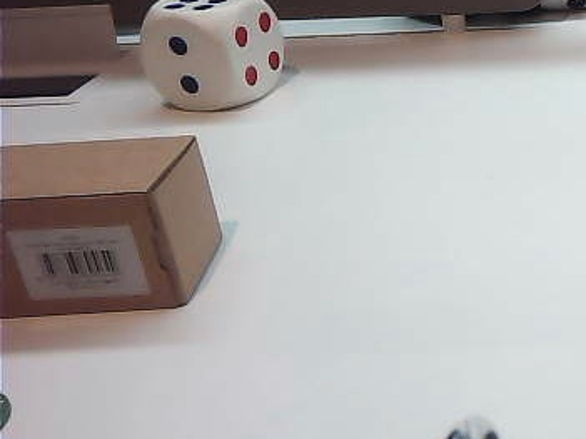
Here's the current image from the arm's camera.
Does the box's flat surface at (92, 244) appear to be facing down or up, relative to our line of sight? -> Down
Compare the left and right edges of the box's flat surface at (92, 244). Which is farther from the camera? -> Left
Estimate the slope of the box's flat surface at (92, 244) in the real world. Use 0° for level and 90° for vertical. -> 87 deg
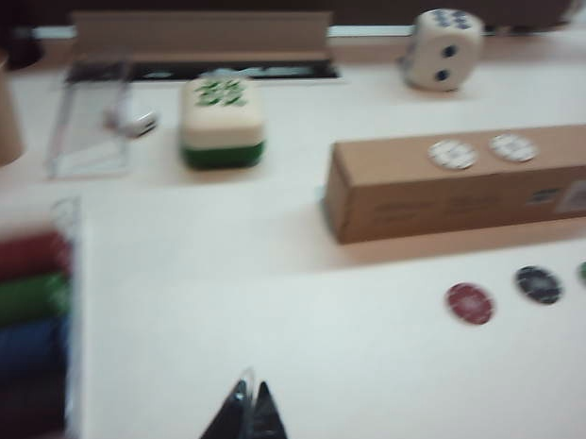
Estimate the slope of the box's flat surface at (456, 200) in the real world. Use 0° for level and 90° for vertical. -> 86 deg
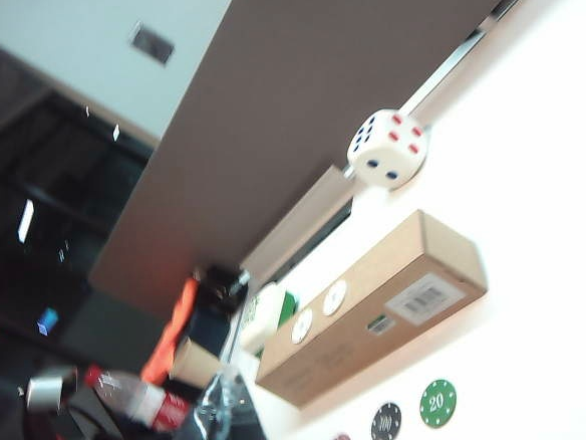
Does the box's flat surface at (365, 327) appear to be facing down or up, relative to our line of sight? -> Down
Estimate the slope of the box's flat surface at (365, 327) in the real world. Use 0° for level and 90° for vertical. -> 87 deg
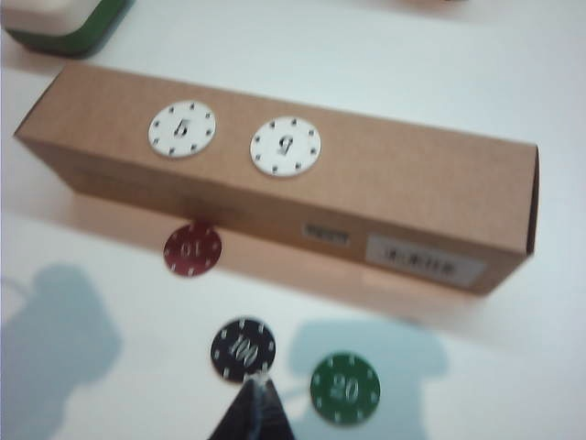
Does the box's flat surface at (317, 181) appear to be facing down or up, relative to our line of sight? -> Up
